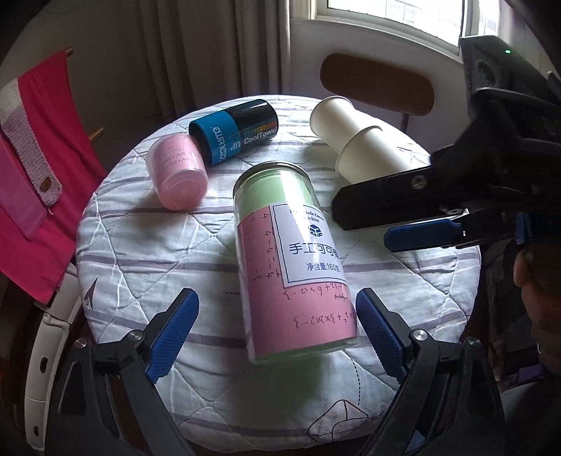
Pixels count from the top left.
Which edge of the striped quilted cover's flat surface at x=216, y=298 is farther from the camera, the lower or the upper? upper
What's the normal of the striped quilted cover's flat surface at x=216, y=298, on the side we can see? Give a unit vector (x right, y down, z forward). x=0.01, y=-0.60, z=-0.80
